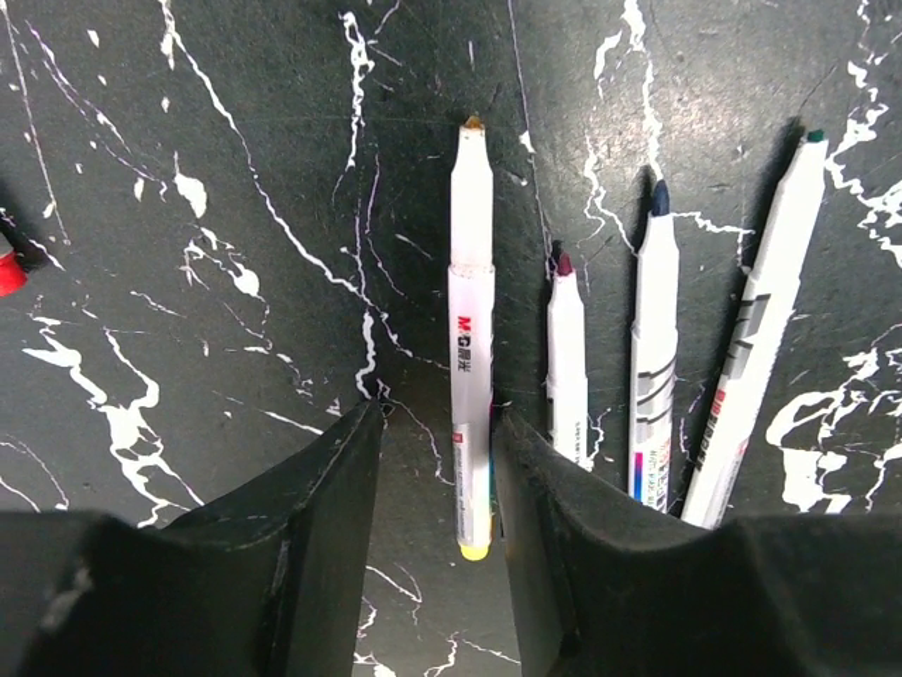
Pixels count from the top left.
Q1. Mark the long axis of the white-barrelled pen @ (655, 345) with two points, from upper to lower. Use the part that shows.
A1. (663, 181) and (645, 508)

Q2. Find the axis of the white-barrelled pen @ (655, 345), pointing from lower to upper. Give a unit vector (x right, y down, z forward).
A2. [-0.15, -0.84, -0.52]

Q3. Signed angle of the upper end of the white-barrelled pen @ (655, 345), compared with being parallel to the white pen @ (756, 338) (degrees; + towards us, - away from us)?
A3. 1

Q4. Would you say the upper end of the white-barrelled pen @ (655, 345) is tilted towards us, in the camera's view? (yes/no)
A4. Yes.

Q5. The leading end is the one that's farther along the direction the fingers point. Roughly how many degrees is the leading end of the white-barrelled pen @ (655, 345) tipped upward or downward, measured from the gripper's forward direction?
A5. 72 degrees up.

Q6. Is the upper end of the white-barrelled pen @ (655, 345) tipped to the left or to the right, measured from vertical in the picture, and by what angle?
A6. 3 degrees right.

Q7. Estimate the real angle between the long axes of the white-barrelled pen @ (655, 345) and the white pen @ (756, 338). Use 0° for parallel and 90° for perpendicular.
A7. 6 degrees.

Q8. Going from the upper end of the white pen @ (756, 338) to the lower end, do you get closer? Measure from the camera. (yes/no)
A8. No.

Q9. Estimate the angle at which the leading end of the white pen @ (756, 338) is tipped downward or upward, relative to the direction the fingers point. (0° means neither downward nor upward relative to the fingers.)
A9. 74 degrees up.

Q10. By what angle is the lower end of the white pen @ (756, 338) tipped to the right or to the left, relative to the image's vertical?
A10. 17 degrees left.

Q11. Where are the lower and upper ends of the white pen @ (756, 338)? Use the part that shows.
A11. (697, 525) and (819, 131)

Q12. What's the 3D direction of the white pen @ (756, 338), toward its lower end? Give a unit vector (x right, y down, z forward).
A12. [0.04, 0.84, 0.54]

